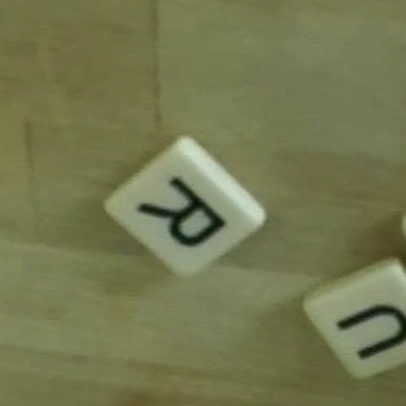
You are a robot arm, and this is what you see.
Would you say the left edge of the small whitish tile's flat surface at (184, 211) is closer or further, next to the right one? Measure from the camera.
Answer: further
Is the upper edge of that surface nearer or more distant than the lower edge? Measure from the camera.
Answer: nearer
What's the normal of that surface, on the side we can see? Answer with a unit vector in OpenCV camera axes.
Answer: (-0.22, 0.47, -0.85)
